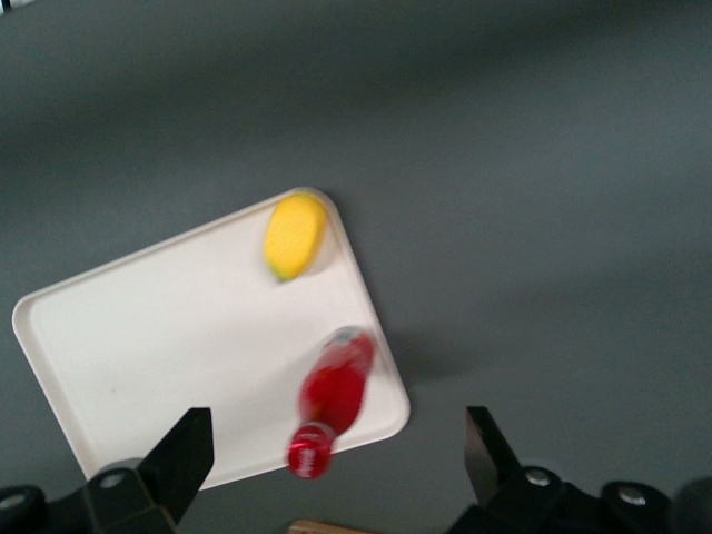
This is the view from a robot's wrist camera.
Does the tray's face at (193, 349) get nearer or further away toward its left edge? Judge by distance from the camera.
further away

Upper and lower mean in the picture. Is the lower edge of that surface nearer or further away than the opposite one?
further away

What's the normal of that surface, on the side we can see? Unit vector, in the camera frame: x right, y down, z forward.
[-0.11, 0.17, -0.98]

